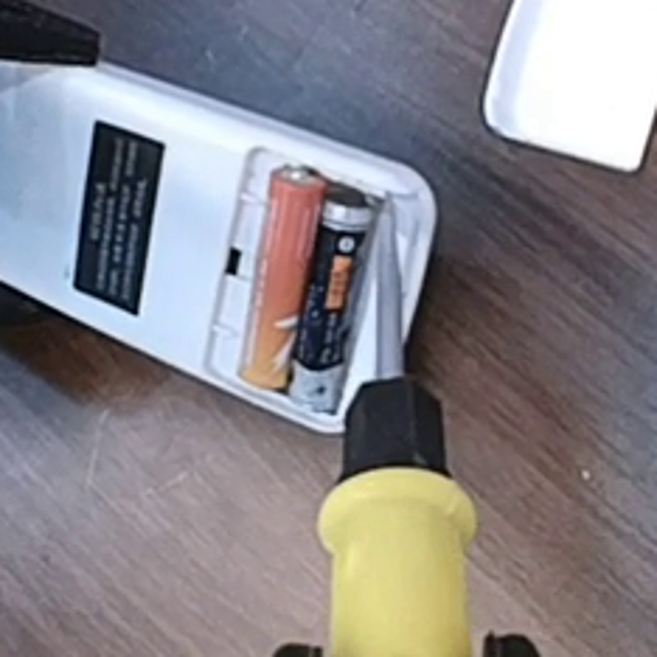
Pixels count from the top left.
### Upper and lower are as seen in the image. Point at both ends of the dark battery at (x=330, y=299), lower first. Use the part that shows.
(x=310, y=410) and (x=350, y=187)

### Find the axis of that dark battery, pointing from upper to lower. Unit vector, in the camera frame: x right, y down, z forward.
[-0.16, 0.89, 0.42]

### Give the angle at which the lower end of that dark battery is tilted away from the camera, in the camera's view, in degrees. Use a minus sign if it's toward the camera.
23

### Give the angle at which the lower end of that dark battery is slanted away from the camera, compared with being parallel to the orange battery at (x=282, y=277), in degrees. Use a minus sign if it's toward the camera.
-1

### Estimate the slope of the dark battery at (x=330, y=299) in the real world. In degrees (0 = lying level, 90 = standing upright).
27°

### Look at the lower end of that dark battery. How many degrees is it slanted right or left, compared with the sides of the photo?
Left by 10°

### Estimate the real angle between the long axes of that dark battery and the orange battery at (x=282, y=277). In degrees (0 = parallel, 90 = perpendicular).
2°

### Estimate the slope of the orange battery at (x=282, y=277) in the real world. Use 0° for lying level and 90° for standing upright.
27°

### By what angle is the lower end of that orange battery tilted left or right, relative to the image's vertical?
Left by 10°

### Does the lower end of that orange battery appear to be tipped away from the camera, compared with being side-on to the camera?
Yes

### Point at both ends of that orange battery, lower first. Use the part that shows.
(x=261, y=388) and (x=303, y=166)

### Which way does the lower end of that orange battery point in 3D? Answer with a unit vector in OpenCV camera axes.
[-0.18, 0.88, 0.44]

